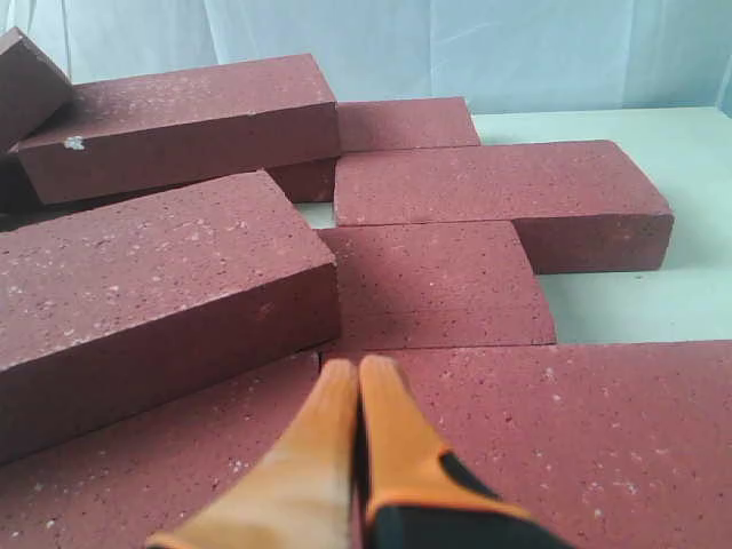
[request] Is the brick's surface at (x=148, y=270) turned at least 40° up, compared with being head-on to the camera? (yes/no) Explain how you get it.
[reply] Normal (right, down, forward): x=-0.06, y=-0.78, z=-0.62
Result: yes
